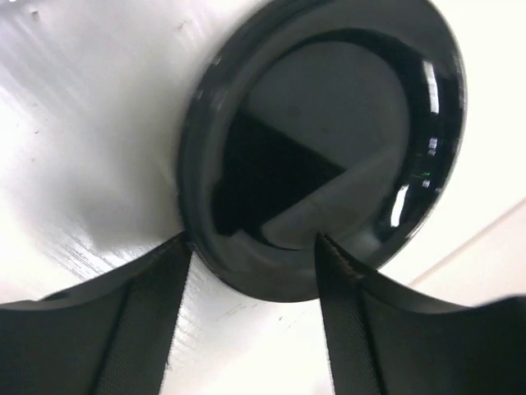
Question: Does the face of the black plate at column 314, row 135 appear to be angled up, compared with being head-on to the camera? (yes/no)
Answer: No

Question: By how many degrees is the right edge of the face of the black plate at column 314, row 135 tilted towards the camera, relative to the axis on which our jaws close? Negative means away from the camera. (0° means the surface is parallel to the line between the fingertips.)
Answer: -24

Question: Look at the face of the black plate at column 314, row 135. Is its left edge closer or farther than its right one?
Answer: Closer

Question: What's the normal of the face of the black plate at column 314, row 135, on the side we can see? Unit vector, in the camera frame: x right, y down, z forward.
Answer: [0.39, 0.41, -0.82]

